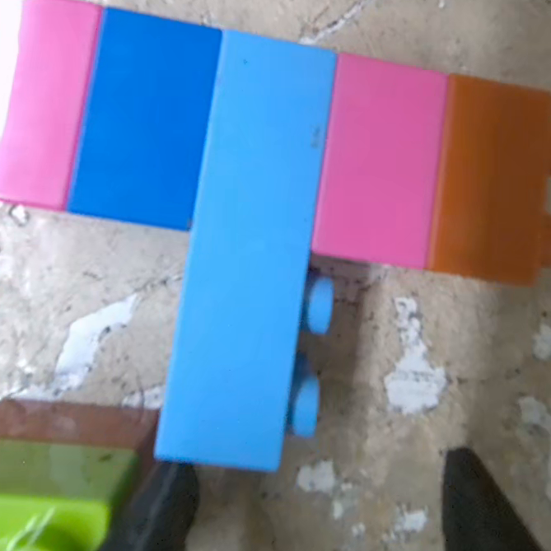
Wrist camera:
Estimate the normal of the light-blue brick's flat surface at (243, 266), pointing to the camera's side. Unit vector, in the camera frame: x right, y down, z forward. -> [0.04, 0.09, -0.99]
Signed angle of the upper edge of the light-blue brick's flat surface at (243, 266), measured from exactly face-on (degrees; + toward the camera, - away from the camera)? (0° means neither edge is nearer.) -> 5
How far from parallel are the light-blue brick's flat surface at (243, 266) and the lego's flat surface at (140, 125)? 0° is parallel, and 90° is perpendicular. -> 1 degree
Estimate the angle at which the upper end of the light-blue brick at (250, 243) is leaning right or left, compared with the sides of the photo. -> 10 degrees right
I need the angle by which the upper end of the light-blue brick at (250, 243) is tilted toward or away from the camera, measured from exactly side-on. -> 3 degrees toward
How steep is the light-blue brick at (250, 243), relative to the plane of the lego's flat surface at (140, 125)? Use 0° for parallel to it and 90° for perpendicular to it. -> 1 degree
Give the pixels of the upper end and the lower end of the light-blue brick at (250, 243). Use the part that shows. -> (286, 42) and (211, 465)
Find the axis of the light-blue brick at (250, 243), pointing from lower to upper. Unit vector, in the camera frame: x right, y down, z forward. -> [0.18, -0.98, -0.08]
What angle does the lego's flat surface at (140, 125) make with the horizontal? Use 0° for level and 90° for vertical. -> 1 degree
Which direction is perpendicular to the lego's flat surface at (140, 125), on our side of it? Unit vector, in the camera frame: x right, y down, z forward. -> [0.04, 0.11, -0.99]
